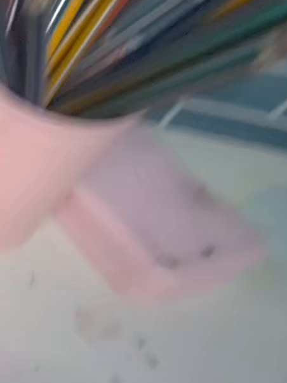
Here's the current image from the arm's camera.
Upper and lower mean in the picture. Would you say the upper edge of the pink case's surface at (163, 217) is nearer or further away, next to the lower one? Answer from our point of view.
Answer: further away
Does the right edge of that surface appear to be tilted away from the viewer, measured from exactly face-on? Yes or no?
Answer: yes
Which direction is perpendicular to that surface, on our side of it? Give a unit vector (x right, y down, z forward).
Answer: (0.53, -0.61, -0.59)
